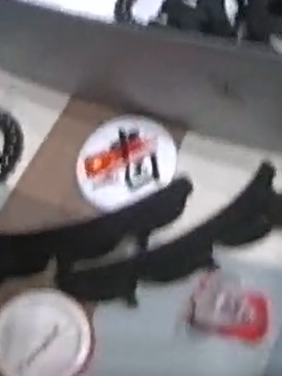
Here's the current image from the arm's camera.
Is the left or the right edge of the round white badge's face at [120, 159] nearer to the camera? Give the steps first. Normal (right, down, forward): [-0.34, -0.39, -0.85]
Result: Right.
